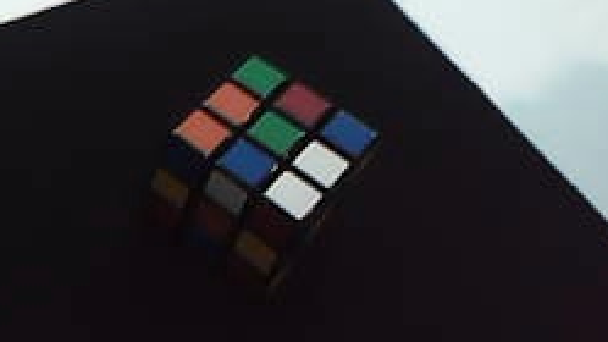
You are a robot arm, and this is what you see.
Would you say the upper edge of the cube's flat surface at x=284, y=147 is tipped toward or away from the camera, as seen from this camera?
Away.
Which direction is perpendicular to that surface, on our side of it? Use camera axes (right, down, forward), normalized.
[0.30, -0.55, -0.78]
